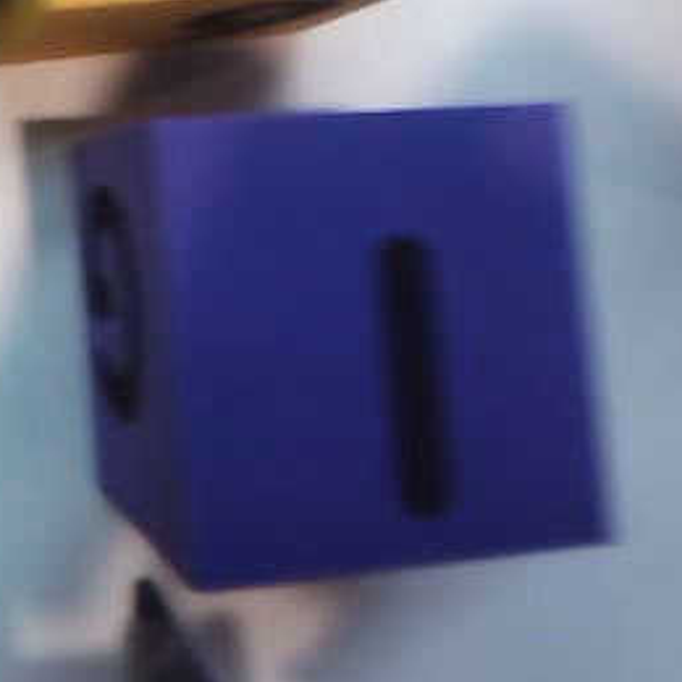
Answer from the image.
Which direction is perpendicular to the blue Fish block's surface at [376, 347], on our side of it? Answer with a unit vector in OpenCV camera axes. x=0.39, y=0.07, z=-0.92
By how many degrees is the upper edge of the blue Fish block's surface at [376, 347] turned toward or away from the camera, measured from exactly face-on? 5 degrees toward the camera
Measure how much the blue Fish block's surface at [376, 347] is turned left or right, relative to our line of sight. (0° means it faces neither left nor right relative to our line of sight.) 25 degrees right
